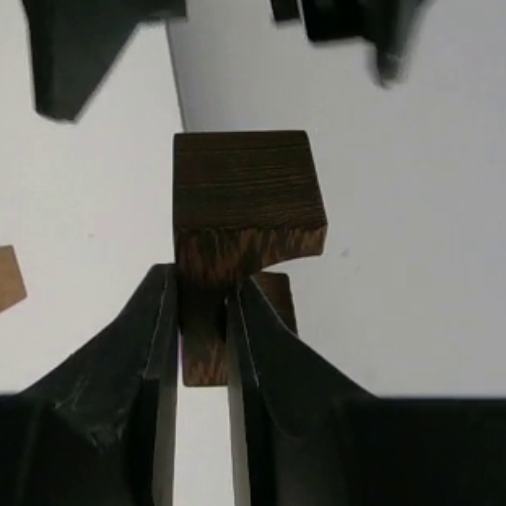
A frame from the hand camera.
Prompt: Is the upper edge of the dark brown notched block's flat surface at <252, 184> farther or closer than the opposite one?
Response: Farther

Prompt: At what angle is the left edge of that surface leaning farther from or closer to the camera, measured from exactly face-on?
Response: 0 degrees

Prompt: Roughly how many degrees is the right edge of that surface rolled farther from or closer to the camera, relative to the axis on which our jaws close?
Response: 3 degrees closer to the camera

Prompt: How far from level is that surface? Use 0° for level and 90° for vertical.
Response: 70 degrees

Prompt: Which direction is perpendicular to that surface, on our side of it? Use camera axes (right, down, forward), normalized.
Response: (0.00, -0.65, -0.76)

